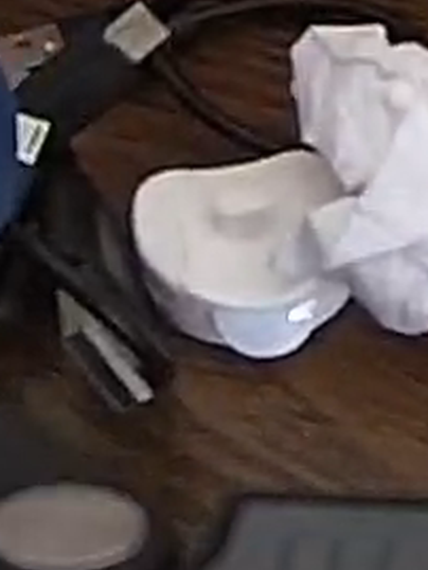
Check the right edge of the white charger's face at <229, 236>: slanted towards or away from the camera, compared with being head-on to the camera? Towards.
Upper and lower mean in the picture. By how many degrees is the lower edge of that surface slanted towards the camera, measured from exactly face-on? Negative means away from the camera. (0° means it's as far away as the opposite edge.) 36
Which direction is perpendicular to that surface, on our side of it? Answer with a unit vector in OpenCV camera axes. [-0.19, -0.55, -0.81]
